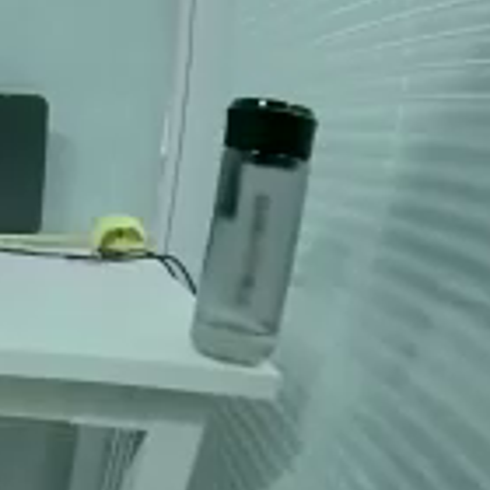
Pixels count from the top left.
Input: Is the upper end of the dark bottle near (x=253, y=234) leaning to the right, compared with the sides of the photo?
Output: yep
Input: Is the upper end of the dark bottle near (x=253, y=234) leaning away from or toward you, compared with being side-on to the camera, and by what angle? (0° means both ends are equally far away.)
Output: toward by 5°
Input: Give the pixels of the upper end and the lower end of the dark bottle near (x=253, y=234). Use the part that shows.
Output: (x=272, y=99) and (x=228, y=361)
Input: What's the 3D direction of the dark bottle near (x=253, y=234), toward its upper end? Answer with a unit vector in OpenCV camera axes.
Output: [0.17, -0.98, -0.10]
